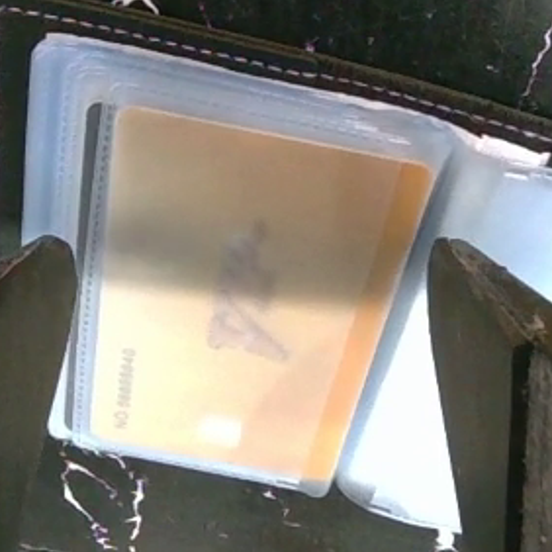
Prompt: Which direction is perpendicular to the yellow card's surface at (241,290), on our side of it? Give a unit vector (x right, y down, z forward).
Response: (-0.09, 0.58, -0.81)

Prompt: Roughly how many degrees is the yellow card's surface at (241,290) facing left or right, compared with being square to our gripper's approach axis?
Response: left by 6 degrees

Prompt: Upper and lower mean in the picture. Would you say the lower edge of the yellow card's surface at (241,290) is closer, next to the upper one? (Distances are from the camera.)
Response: no

